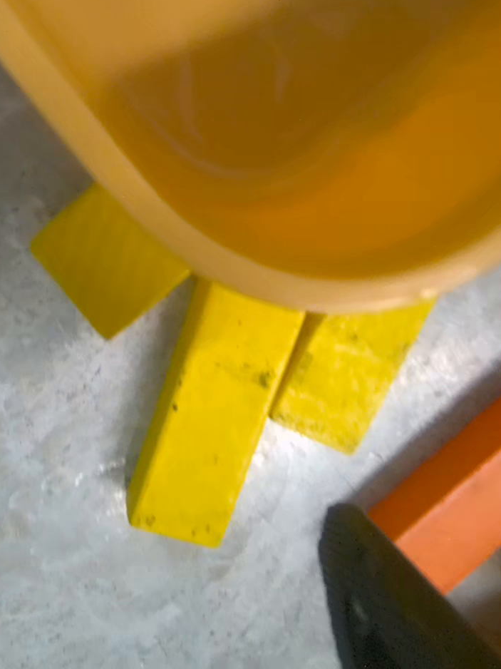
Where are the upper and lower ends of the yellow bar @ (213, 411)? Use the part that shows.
(255, 292) and (165, 544)

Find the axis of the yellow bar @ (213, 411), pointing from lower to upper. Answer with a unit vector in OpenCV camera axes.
(0.36, -0.91, -0.21)

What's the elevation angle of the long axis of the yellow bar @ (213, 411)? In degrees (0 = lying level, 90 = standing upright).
1°

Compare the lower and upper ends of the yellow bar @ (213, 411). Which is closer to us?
upper

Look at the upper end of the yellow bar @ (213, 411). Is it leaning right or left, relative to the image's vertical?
right

